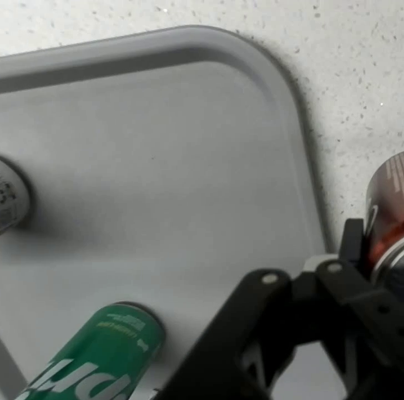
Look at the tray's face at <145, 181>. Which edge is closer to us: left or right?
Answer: Right.
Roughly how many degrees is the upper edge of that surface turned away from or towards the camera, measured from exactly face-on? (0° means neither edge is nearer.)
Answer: 23° towards.
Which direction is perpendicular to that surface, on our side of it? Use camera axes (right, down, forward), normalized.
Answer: x=-0.35, y=0.39, z=-0.85
